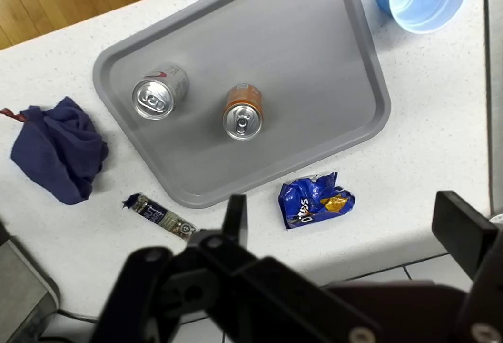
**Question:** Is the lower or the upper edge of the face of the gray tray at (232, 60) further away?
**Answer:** the lower edge

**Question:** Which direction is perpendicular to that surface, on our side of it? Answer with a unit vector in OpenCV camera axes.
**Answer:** [-0.01, 0.46, -0.89]

